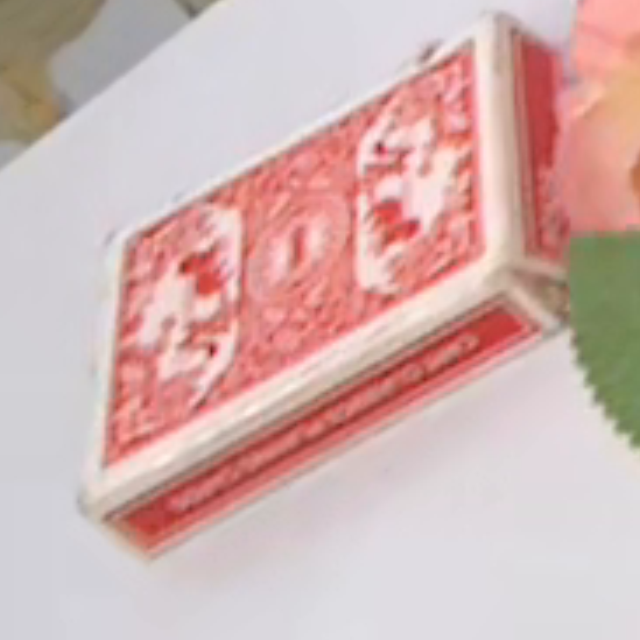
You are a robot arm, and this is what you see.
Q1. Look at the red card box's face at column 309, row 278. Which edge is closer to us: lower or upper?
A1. The lower edge

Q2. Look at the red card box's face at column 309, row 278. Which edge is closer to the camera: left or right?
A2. The right edge

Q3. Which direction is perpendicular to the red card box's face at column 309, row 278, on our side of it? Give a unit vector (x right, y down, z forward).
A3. (-0.64, -0.49, -0.59)

